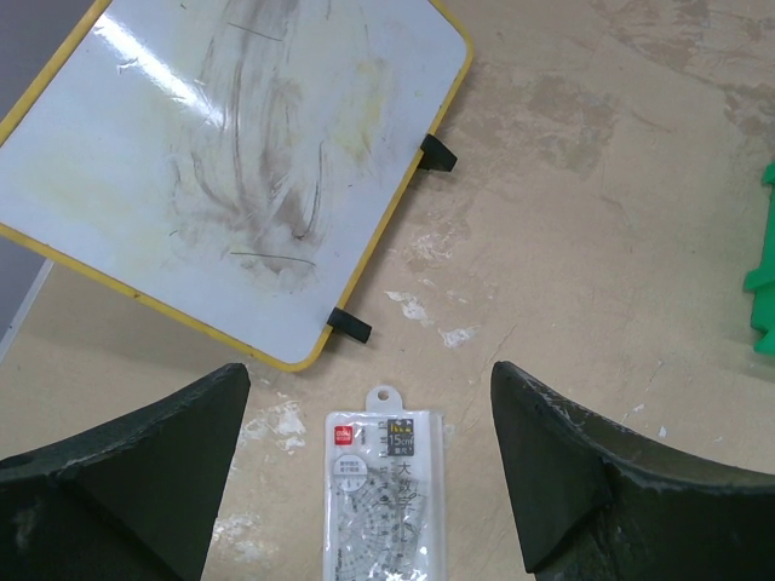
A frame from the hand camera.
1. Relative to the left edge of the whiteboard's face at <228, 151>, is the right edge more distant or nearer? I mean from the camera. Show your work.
Normal (right, down, forward): [0.48, 0.02, -0.87]
Result: more distant
